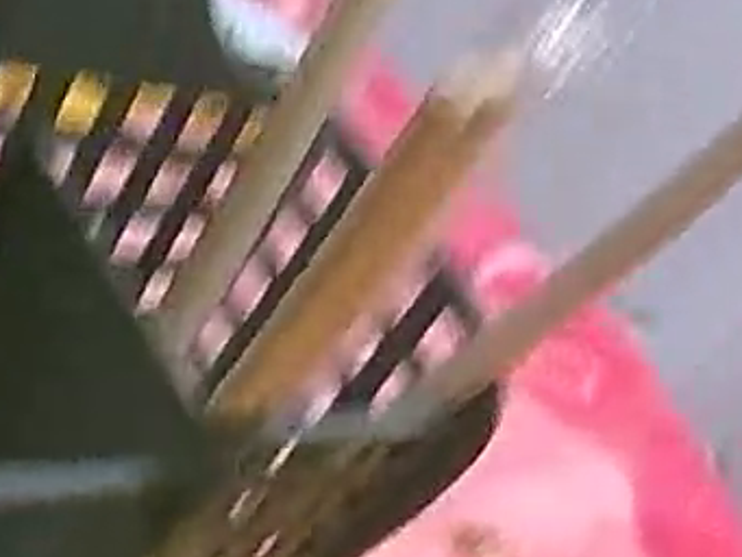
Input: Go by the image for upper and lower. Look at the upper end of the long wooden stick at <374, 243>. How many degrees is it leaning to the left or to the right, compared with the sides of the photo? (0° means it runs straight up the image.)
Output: 36° to the right
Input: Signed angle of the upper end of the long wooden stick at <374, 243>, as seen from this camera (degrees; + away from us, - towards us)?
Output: -52
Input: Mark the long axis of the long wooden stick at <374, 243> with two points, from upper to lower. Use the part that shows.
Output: <507, 56> and <233, 426>
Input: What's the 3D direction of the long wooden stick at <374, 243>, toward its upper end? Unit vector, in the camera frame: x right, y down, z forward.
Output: x=0.39, y=-0.49, z=-0.78
